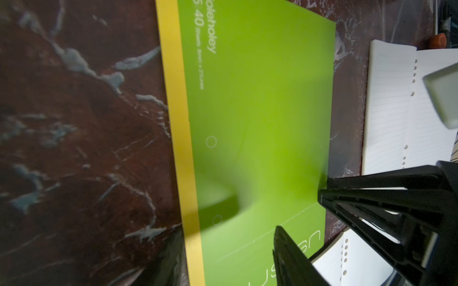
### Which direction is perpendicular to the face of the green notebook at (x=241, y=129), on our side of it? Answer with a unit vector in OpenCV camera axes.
[0.50, 0.13, -0.85]

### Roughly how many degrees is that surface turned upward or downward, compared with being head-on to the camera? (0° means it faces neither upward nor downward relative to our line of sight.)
down by 4 degrees

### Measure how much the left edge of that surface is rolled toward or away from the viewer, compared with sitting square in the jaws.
toward by 30 degrees

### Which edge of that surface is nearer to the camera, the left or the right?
left

